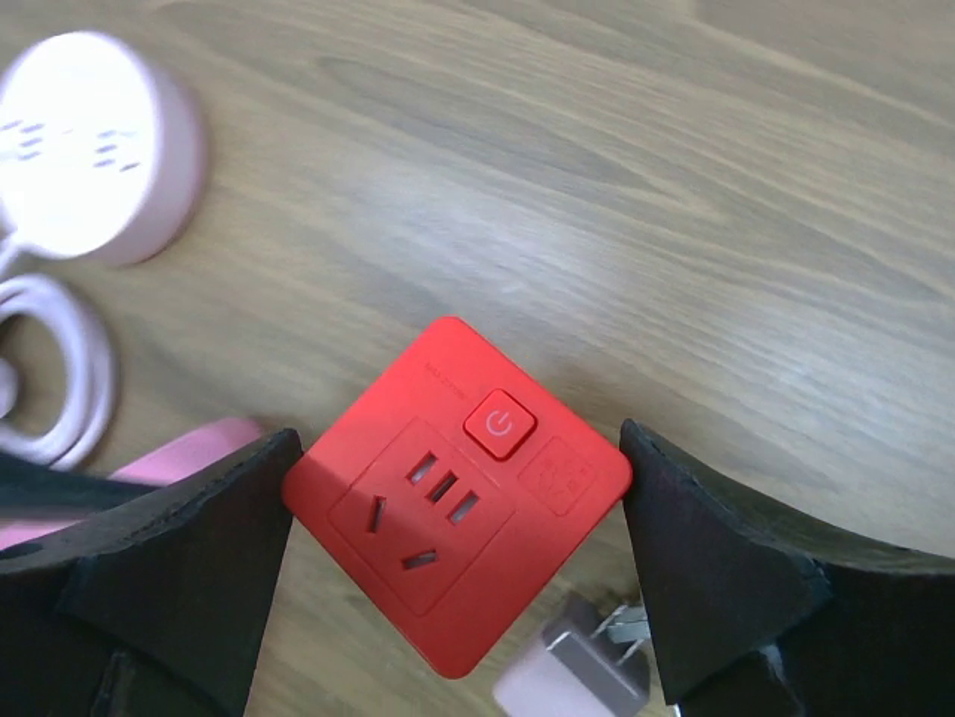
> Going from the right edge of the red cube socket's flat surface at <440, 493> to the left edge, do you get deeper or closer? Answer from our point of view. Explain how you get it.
Normal (right, down, forward): (-0.17, -0.35, -0.92)
Result: deeper
